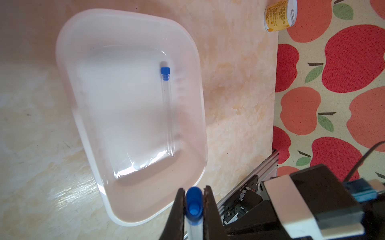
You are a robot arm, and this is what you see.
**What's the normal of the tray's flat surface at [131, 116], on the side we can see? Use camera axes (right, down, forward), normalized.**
[0.62, 0.16, -0.77]

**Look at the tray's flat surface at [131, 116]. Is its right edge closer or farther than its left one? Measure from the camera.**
farther

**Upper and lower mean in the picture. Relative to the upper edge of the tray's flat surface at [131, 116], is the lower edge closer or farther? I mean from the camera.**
farther

